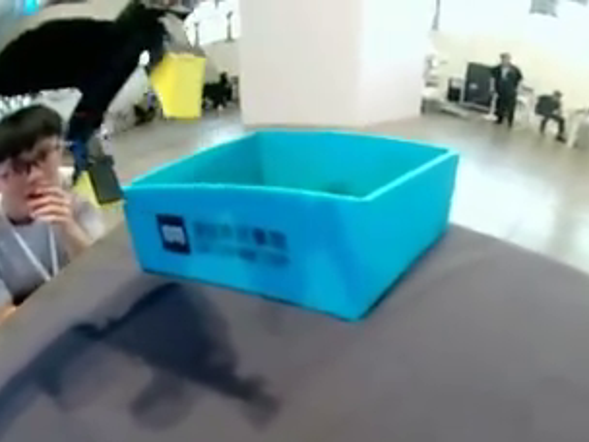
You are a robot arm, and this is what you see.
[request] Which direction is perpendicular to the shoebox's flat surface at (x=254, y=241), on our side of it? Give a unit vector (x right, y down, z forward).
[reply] x=-0.55, y=0.35, z=-0.75
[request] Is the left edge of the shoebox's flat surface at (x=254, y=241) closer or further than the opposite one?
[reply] further
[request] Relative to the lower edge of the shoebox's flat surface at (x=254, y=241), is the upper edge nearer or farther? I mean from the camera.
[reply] nearer
